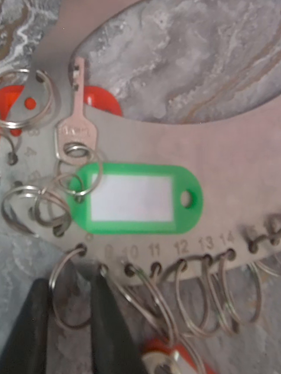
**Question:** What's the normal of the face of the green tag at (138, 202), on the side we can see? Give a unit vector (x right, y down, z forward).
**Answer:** (0.39, 0.03, -0.92)

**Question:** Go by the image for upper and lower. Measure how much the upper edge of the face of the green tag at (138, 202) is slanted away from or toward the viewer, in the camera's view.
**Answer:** Toward the viewer by 5°

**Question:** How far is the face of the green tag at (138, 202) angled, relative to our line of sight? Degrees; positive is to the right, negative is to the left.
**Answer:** 22

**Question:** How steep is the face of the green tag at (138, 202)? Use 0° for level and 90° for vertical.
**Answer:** 2°

